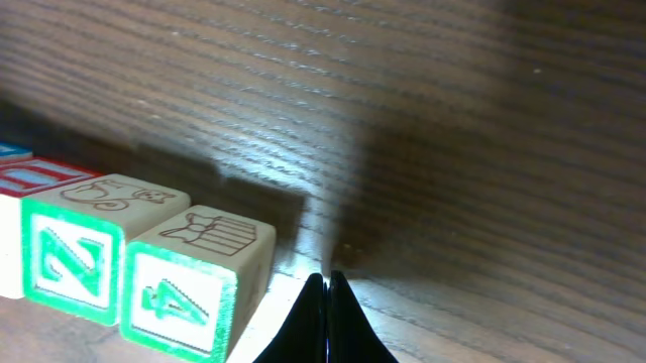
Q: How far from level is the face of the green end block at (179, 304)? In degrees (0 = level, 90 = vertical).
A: 2°.
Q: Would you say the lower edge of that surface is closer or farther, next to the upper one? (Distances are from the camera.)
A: Farther.
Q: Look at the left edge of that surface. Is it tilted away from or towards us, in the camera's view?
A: Away.
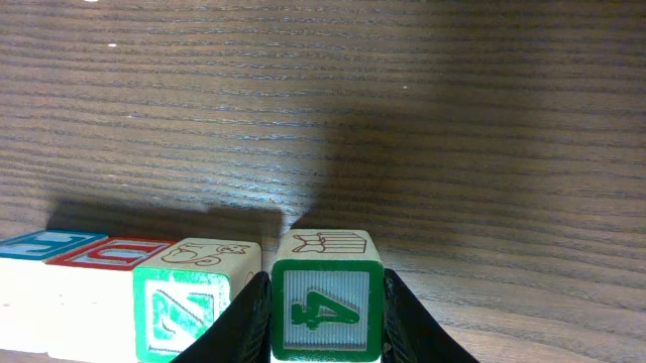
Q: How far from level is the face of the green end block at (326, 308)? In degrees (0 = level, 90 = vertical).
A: 11°.
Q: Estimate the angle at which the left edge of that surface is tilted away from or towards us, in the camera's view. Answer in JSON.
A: {"direction": "towards", "degrees": 1}
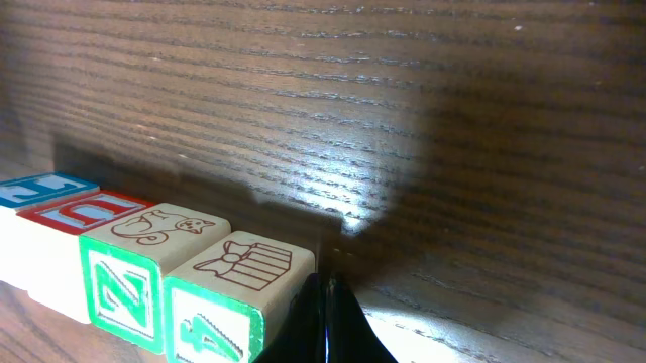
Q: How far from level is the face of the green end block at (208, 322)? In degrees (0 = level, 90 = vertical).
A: 2°.
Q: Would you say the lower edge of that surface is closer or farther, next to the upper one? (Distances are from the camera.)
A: Farther.
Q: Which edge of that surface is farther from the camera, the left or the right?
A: Left.
